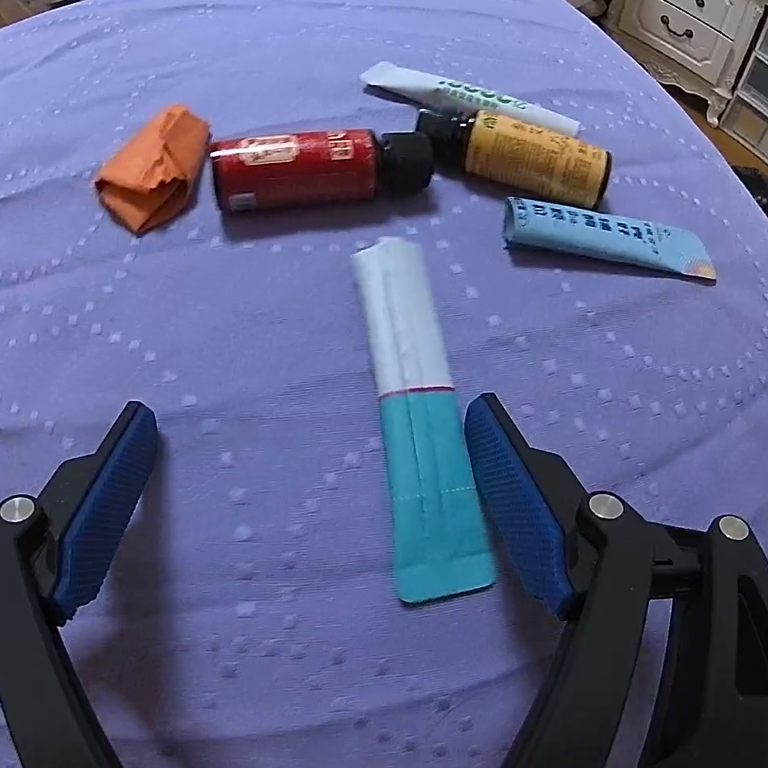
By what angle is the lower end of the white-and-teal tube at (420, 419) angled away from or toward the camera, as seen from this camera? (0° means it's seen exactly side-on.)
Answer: Toward the camera by 15°.
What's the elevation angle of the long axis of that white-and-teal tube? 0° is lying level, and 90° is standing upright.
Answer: 4°.
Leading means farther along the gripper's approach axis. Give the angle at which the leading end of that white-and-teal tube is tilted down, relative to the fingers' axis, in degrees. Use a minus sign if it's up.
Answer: -44
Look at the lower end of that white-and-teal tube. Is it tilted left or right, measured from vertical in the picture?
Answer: Right.
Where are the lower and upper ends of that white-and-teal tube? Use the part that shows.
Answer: (445, 599) and (387, 237)
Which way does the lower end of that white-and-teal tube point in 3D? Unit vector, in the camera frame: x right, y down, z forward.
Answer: (0.14, 0.94, -0.31)
